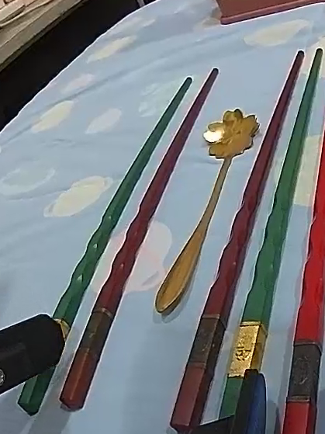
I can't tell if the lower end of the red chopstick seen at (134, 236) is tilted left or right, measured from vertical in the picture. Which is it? left
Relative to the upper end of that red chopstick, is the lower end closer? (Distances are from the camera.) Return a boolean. true
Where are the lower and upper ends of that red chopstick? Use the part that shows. (69, 410) and (216, 69)
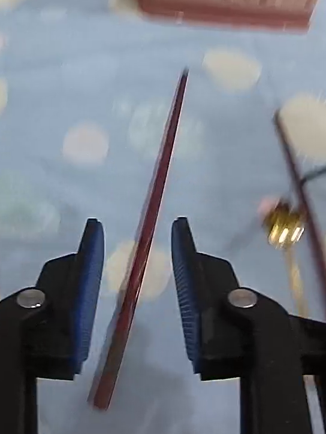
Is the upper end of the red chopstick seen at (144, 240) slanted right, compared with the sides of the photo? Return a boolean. true
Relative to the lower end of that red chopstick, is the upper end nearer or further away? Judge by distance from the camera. further away
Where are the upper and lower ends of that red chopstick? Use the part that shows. (184, 68) and (98, 409)
